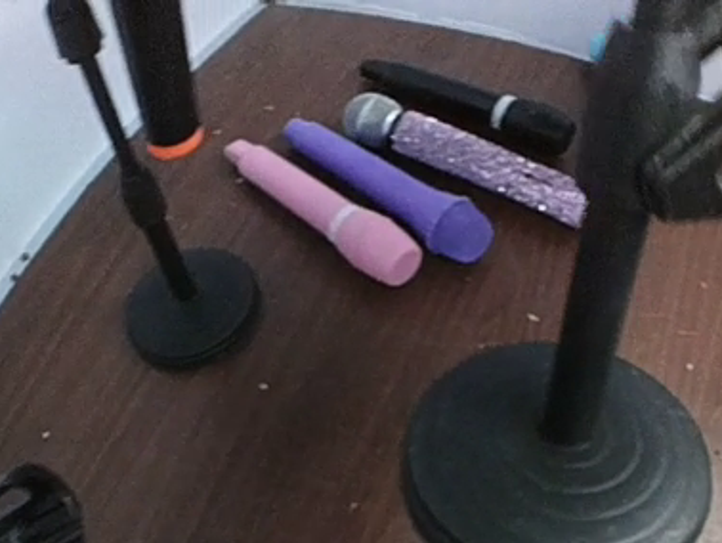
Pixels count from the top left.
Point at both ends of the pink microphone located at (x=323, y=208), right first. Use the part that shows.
(x=415, y=273) and (x=228, y=144)

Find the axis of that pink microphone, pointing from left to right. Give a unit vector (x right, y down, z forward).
x=0.65, y=0.50, z=-0.58

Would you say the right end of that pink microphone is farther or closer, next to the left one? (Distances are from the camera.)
closer

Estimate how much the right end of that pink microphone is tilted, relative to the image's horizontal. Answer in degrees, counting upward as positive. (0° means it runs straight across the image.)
-35

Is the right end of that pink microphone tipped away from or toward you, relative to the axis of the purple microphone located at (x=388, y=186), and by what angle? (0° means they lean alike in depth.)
0 degrees

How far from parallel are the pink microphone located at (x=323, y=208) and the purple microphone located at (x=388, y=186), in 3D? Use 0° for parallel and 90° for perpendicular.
1 degree

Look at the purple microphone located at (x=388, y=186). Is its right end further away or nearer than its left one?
nearer

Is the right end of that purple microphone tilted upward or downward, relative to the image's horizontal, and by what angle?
downward by 32 degrees

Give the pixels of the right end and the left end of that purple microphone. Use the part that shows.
(x=486, y=251) and (x=287, y=125)

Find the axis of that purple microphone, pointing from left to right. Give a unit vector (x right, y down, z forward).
x=0.64, y=0.50, z=-0.59

